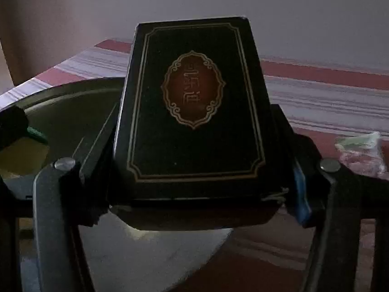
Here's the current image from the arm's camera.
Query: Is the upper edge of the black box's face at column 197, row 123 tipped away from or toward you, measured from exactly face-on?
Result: Away.
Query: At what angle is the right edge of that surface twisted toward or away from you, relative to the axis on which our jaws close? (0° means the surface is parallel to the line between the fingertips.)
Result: 2° toward.
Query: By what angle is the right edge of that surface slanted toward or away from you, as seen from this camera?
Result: 1° toward.
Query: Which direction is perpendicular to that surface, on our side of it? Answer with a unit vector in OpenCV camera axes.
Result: [-0.02, -0.41, -0.91]
